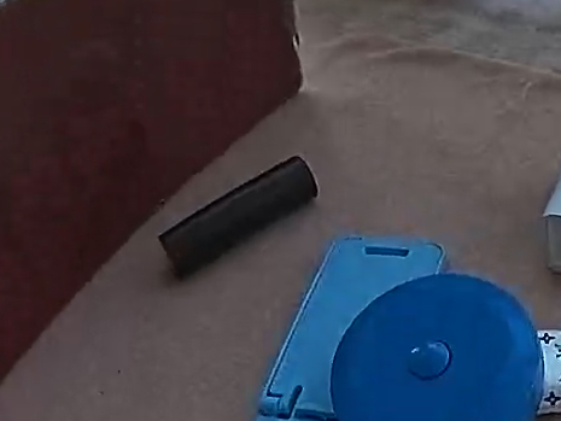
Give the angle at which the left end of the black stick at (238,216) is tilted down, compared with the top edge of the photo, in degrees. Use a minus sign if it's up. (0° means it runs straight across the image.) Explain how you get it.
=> Ends: left (165,262); right (313,173)
Result: 31
